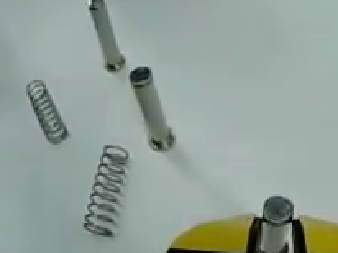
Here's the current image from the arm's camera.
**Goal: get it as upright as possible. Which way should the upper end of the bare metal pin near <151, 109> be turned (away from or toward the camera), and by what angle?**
Turn it 1 degree away from the camera.

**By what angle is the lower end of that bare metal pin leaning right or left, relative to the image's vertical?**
18 degrees right.

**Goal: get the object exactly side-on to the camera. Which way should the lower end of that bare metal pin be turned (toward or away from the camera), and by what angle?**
Turn it 51 degrees toward the camera.

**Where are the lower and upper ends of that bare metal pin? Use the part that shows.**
<165, 150> and <138, 67>

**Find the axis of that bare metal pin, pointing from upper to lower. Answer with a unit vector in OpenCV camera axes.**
[0.17, 0.57, 0.80]

